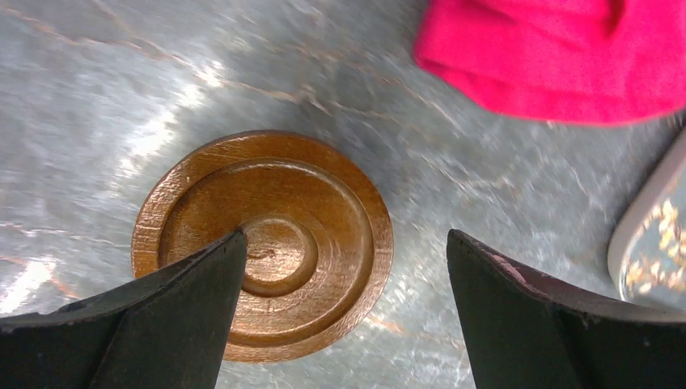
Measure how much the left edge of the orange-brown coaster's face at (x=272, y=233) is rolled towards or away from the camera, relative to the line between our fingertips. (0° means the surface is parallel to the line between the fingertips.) Towards by 12°.
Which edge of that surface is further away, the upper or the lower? Lower.
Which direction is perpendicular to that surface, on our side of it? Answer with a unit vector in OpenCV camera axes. [0.19, 0.25, -0.95]
